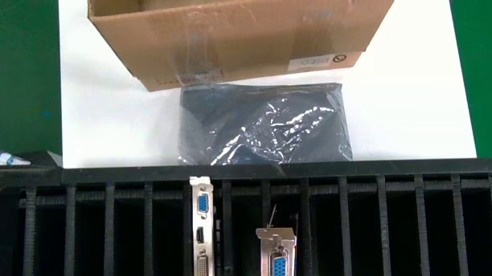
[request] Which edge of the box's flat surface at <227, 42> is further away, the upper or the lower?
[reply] Lower.
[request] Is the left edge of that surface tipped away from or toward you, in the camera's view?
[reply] Toward.
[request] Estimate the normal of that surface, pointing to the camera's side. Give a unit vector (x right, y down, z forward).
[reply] (0.13, 0.95, -0.28)
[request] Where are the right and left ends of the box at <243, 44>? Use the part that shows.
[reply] <387, 38> and <96, 51>
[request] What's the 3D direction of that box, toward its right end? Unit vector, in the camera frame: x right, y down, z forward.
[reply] (0.99, -0.09, 0.13)
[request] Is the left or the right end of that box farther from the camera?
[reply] Right.
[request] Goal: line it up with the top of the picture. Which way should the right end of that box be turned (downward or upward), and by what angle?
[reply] Turn it down by 3°.
